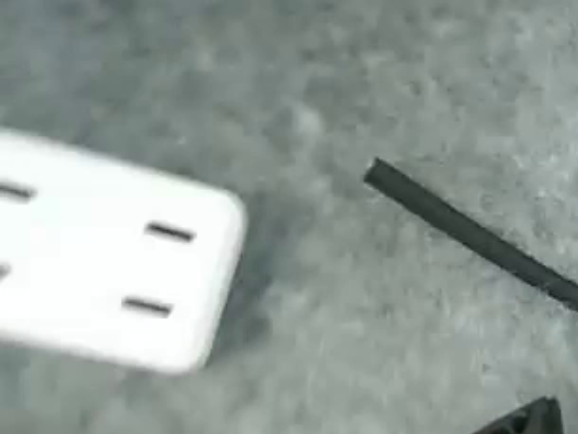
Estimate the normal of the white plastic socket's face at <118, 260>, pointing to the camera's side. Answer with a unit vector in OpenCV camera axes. x=0.07, y=-0.16, z=-0.99
